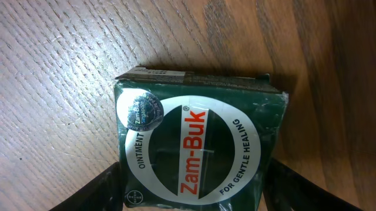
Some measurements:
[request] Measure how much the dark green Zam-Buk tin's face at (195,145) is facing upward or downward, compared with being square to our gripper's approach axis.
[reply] Up by 5 deg.
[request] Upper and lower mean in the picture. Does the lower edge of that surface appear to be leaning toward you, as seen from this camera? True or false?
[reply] False.
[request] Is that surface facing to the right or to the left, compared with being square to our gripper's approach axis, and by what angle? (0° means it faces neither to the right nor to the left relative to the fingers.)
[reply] Left by 3 deg.
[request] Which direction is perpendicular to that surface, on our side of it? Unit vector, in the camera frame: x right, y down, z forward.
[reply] [-0.05, 0.34, -0.94]
